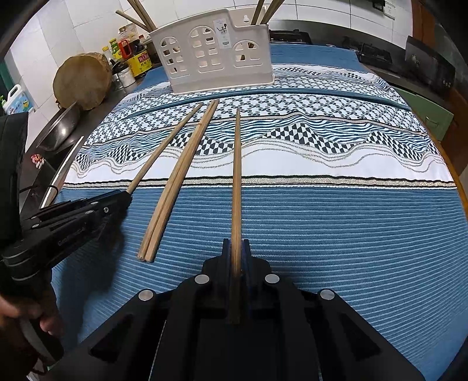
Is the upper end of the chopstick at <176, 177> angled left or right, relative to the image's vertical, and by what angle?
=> 24 degrees right.
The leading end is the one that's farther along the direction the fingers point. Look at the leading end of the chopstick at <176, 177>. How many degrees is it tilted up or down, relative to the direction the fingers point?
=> 46 degrees up.
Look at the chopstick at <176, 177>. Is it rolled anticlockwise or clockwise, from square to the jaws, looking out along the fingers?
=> Clockwise.
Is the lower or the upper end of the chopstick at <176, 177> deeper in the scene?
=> Upper.
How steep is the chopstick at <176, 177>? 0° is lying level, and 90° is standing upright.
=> 1 degree.
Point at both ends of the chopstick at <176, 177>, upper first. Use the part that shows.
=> <217, 98> and <145, 261>
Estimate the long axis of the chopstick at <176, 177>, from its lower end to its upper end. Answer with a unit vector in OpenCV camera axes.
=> (0.21, -0.83, 0.51)
